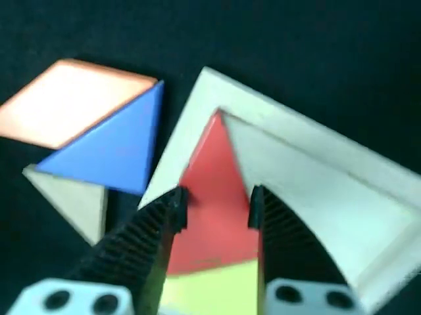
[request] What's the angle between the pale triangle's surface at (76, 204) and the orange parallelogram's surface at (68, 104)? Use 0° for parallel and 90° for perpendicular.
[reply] 3 degrees
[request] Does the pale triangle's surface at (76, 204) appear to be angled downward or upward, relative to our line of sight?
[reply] downward
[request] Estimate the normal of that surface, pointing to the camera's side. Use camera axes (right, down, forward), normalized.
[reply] x=-0.05, y=0.40, z=-0.92
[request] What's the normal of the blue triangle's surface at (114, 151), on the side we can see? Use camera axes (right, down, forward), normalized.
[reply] x=-0.04, y=0.43, z=-0.90
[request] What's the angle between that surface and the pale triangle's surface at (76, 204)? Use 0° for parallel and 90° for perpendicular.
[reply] 2 degrees
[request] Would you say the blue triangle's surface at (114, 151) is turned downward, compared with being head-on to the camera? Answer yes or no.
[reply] yes
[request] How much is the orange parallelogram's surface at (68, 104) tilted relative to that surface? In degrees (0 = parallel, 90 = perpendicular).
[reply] 1 degree
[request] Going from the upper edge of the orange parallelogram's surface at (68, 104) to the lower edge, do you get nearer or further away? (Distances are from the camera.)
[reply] further away
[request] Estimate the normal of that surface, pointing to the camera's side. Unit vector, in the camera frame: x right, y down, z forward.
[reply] x=-0.04, y=0.44, z=-0.90
